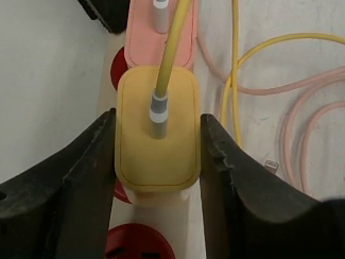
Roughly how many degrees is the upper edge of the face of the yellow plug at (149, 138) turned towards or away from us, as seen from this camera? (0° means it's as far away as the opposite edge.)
away from us by 12°

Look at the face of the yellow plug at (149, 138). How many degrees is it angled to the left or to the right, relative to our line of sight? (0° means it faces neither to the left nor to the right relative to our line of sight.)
to the left by 3°

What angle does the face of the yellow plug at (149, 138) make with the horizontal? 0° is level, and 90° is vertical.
4°

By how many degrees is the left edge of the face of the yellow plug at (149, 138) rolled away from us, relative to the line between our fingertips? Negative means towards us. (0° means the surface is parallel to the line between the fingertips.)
0

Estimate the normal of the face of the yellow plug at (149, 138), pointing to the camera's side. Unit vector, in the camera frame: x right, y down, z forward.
[0.00, -0.23, -0.97]

